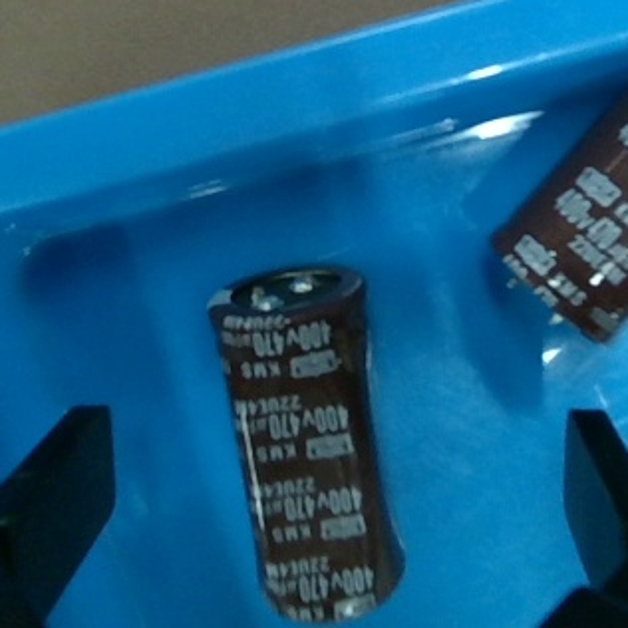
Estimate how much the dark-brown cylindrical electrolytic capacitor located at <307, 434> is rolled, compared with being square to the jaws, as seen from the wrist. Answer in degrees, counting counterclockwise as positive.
4
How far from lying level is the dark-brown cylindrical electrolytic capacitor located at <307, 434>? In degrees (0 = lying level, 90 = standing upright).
2 deg
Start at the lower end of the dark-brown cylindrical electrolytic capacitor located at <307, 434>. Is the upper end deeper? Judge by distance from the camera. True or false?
false
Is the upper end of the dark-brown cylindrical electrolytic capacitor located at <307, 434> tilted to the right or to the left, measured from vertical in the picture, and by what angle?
7 deg left
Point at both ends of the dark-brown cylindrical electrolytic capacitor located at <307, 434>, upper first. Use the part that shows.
<286, 270> and <331, 622>
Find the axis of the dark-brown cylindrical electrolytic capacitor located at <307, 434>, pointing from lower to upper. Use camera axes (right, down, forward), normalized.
[-0.12, -0.92, -0.37]
